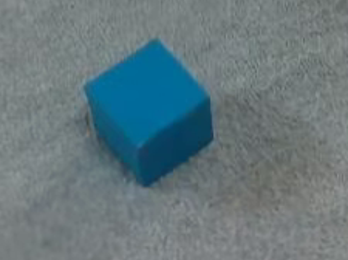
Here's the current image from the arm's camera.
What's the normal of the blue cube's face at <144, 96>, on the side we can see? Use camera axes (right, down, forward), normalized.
x=-0.06, y=-0.39, z=-0.92
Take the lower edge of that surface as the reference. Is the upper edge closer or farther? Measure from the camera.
farther
